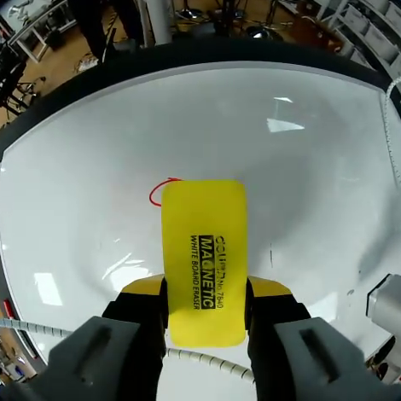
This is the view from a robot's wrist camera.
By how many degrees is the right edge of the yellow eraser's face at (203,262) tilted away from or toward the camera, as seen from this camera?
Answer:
0°.
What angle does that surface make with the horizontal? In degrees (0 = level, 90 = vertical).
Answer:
2°.
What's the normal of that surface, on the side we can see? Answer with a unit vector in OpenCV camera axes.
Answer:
[-0.02, -0.14, -0.99]
